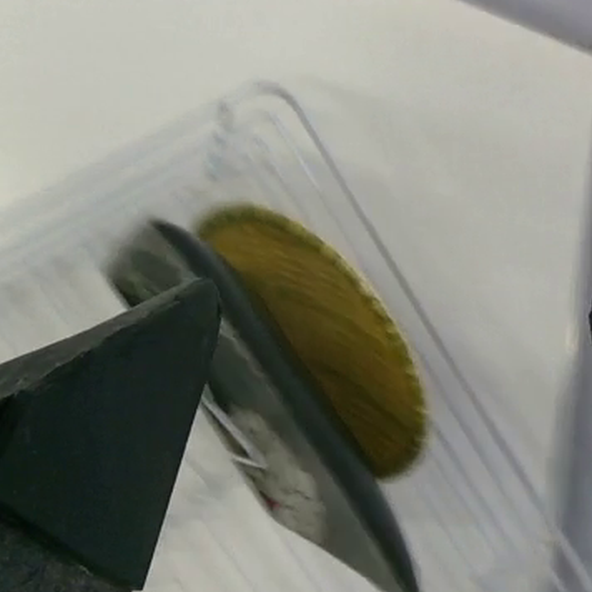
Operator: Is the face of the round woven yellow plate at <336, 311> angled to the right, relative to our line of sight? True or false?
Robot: False.
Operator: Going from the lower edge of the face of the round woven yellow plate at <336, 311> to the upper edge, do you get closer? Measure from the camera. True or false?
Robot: True.
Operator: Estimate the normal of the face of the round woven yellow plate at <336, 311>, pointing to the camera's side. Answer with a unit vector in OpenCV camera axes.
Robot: [-0.71, 0.47, -0.52]
